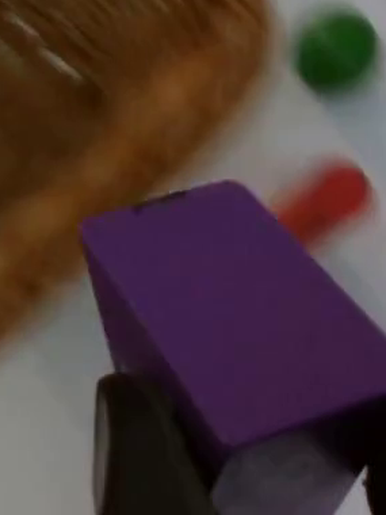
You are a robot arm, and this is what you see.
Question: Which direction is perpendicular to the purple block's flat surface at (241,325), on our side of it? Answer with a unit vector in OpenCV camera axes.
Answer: x=0.13, y=-0.69, z=-0.72

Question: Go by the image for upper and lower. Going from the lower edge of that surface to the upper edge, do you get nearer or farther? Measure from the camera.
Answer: Farther

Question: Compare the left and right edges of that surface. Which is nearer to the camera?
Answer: Left

